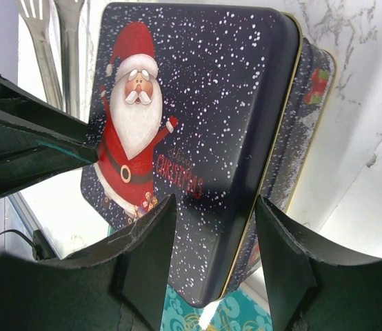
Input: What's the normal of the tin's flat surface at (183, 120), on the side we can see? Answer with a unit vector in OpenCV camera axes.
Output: [-0.72, 0.05, -0.69]
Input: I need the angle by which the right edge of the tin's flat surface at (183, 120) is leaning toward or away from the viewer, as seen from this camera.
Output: 48° toward the viewer
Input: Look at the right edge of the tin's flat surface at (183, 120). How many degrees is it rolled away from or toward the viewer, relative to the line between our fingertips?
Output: 41° toward the viewer
